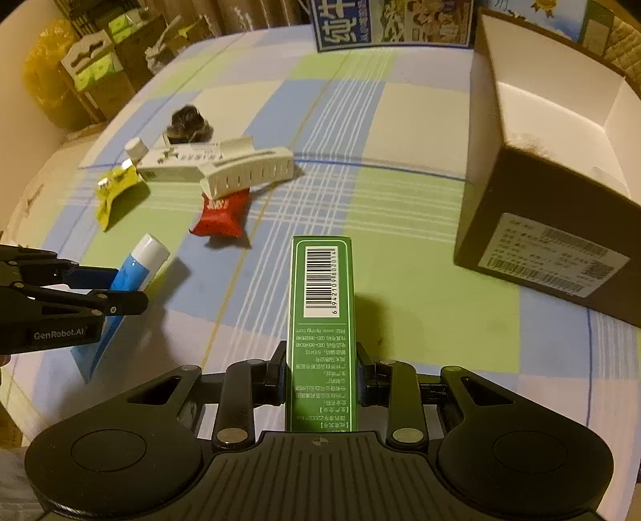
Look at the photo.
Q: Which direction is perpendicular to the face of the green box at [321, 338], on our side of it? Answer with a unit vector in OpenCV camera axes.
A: (-0.03, -0.49, -0.87)
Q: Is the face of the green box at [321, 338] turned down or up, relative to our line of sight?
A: Up
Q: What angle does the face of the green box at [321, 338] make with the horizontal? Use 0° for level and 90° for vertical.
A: 6 degrees
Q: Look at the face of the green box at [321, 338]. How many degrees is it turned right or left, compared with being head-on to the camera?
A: 1 degree left
